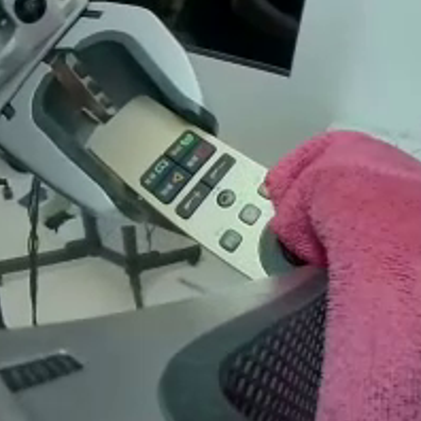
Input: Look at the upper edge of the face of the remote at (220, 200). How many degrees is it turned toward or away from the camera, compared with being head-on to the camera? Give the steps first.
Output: Normal (right, down, forward): (-0.32, -0.32, -0.89)
Result: 21 deg away
